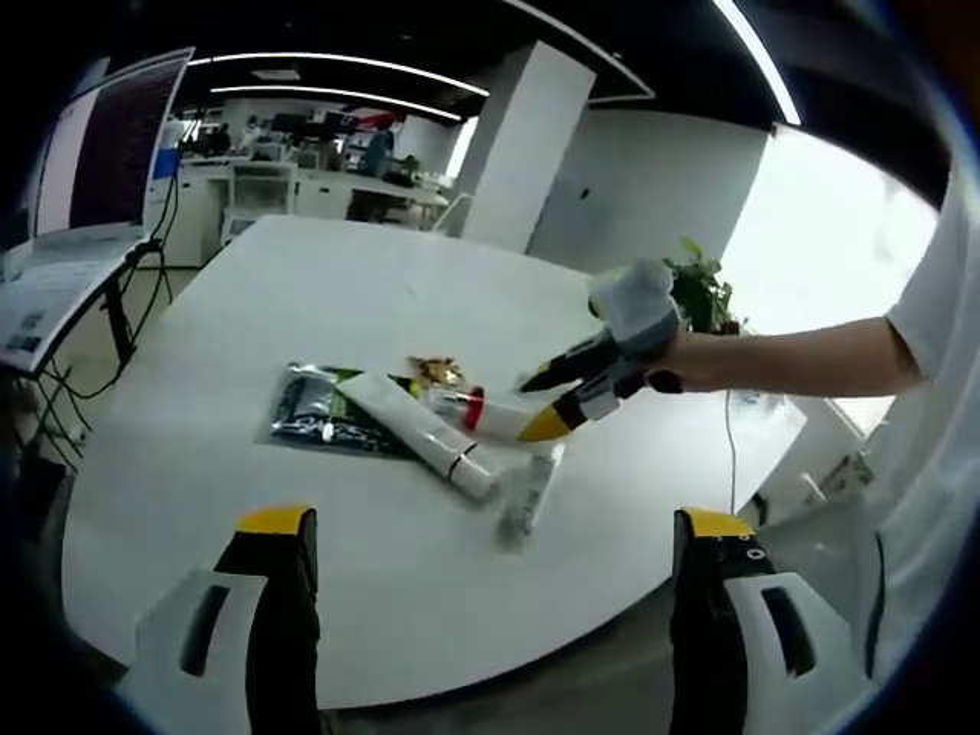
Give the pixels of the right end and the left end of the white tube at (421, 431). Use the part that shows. (495, 488) and (350, 369)
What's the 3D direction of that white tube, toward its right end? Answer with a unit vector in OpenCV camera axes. [0.78, 0.48, -0.40]
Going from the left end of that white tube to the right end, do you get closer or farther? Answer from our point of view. Closer
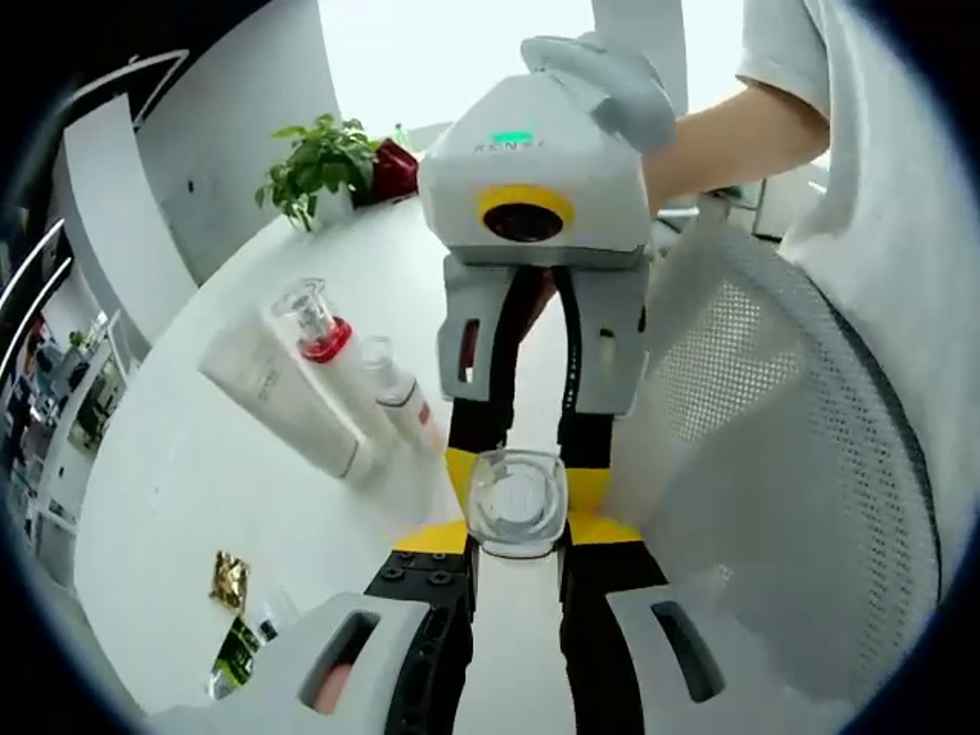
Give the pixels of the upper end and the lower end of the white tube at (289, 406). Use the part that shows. (226, 326) and (363, 478)
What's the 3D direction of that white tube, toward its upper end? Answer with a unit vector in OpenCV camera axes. [-0.19, -0.68, -0.71]
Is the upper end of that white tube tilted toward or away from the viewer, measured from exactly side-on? Toward
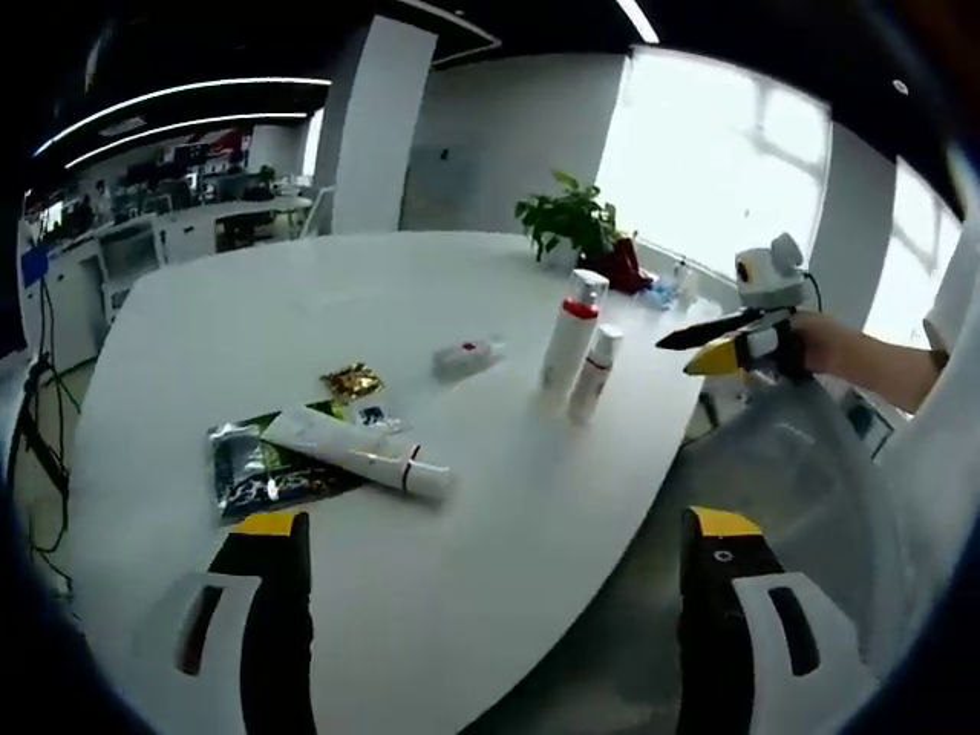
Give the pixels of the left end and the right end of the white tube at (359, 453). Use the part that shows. (269, 413) and (453, 484)
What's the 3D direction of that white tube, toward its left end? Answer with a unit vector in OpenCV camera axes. [-0.96, -0.24, 0.11]
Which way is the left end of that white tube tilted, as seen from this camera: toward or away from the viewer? Away
